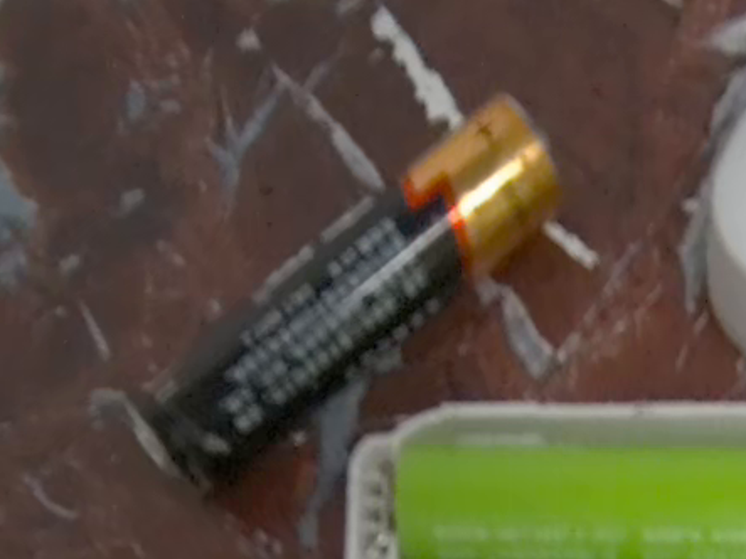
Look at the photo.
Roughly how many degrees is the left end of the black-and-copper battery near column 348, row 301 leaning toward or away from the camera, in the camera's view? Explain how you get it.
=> Ends: left column 160, row 462; right column 540, row 136
Axis, right to left (right, down, forward): x=-0.79, y=0.60, z=-0.12
Result: Toward by 6°.
